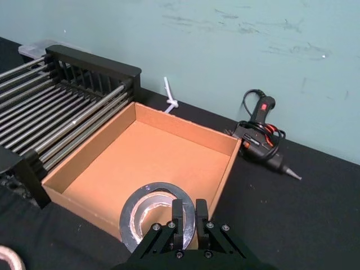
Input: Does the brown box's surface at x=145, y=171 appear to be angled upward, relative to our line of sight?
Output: Yes.
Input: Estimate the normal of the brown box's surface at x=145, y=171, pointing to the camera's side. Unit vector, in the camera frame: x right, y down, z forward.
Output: (0.06, -0.73, -0.68)
